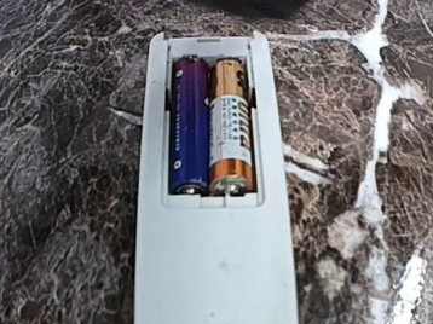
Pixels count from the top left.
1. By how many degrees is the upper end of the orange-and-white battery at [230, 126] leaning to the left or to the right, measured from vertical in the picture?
1 degree left.
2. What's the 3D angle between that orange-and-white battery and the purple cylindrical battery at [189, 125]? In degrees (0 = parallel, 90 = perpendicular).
2 degrees.
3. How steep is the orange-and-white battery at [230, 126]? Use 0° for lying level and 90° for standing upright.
1 degree.
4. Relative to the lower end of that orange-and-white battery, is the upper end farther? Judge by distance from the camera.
Yes.
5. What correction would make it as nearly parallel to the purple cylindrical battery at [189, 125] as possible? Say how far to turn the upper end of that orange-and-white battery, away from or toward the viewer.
Turn it 1 degree toward the viewer.
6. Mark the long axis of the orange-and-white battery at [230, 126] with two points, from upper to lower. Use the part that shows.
[229, 59] and [231, 194]
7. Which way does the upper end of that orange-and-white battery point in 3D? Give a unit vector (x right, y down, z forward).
x=0.01, y=-0.84, z=0.54
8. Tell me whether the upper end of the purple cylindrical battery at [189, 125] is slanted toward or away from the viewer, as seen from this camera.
Away.
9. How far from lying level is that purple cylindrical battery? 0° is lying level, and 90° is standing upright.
0 degrees.
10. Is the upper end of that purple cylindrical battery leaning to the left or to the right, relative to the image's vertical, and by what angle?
0 degrees.
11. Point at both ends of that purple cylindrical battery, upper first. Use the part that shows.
[190, 57] and [189, 194]
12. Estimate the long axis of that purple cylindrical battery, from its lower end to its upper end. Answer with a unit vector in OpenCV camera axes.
x=-0.03, y=-0.85, z=0.52
